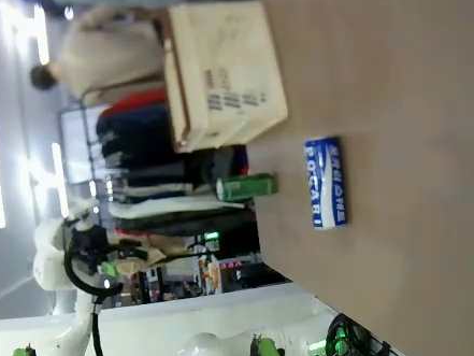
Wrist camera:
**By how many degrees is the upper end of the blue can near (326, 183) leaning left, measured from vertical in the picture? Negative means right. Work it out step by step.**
Ends: upper (320, 138); lower (330, 228)
Result: 7

